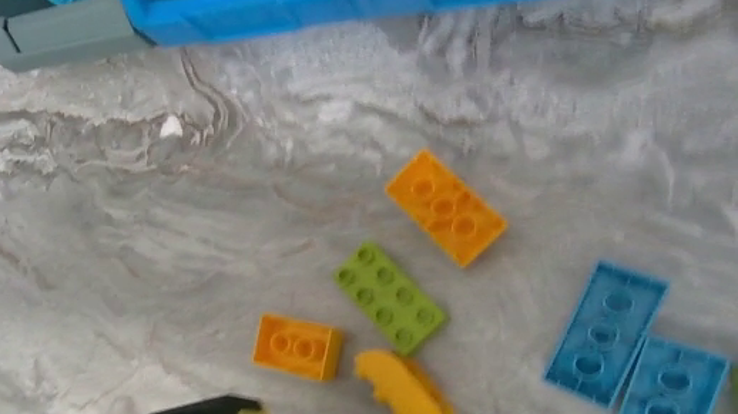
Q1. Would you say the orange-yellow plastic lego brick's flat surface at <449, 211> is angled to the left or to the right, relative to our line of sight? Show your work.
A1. Normal (right, down, forward): (-0.36, -0.21, -0.91)
Result: left

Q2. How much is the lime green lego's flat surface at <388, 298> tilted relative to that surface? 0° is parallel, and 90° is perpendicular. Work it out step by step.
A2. Normal (right, down, forward): (-0.33, -0.25, -0.91)
Other normal: (-0.36, -0.21, -0.91)
Result: 3 degrees

